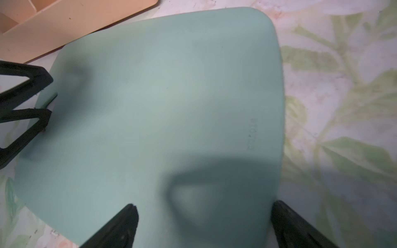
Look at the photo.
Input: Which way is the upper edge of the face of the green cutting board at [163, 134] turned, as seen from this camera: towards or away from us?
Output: Away.
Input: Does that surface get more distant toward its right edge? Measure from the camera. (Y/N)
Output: N
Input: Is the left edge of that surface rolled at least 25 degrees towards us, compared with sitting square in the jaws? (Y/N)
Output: N
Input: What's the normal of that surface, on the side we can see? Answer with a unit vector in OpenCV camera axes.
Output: [-0.29, -0.24, -0.93]
